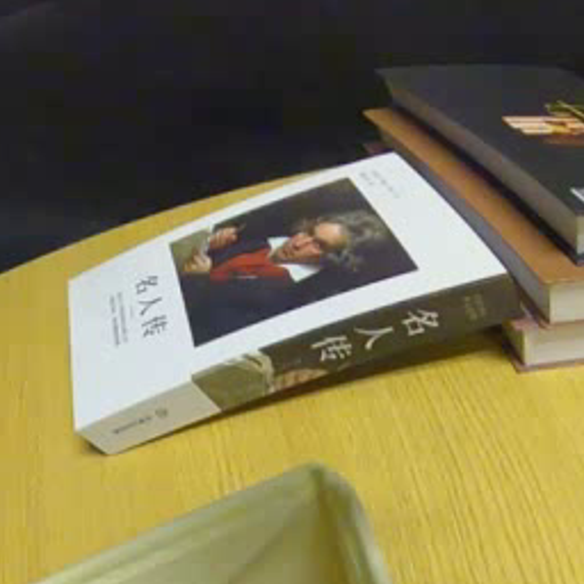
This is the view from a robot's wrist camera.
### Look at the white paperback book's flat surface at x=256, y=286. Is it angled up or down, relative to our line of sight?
up

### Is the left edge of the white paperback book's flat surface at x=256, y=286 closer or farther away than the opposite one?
farther away

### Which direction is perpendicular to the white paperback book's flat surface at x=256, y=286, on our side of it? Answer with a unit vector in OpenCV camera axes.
[-0.41, -0.67, -0.62]

